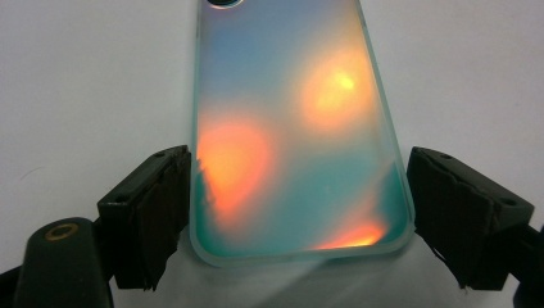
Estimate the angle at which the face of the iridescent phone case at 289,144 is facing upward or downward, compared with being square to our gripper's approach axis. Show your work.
Normal (right, down, forward): (-0.03, -0.36, -0.93)
Fingers: (0.00, -0.30, 0.95)
Result: 39 degrees up
